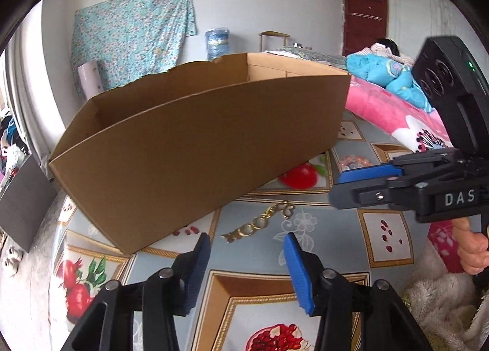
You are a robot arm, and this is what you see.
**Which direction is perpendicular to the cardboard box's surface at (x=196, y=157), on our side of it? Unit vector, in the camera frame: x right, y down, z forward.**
[0.56, 0.57, -0.60]

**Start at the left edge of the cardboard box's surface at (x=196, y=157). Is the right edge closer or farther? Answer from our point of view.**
farther

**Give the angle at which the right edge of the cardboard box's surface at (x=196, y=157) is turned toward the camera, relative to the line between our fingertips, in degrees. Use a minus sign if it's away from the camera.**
-34

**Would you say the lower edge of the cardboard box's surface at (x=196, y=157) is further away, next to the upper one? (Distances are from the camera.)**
yes

